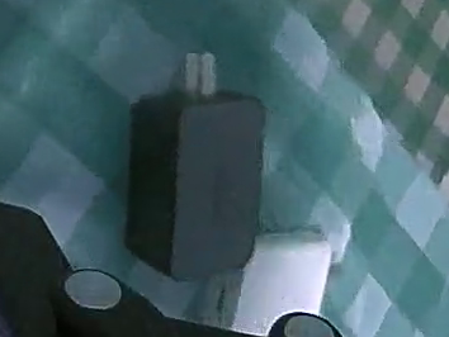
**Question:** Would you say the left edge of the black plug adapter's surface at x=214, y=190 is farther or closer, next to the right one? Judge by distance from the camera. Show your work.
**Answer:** Normal (right, down, forward): (0.56, 0.15, -0.81)
Result: closer

